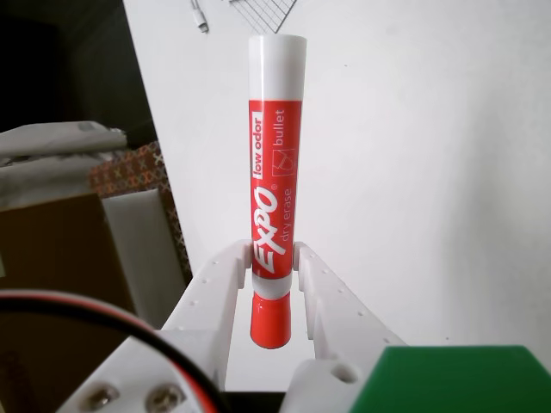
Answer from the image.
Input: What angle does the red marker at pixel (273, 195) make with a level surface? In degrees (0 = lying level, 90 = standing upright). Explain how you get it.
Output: Ends: upper (276, 34); lower (271, 348)
Axis, lower to upper (right, down, forward): [0.02, -0.92, -0.39]
Up: [-0.59, 0.24, -0.77]
Result: 4 degrees
